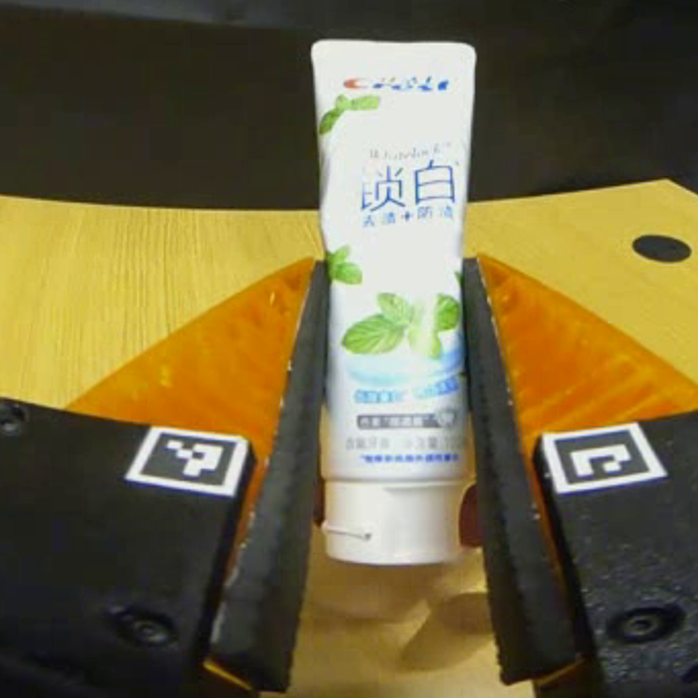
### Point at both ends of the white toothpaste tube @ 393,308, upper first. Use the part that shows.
397,40 and 390,566

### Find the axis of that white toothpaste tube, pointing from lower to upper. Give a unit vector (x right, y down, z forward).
x=0.04, y=-1.00, z=0.04

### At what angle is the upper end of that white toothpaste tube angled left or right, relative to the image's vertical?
1 deg right.

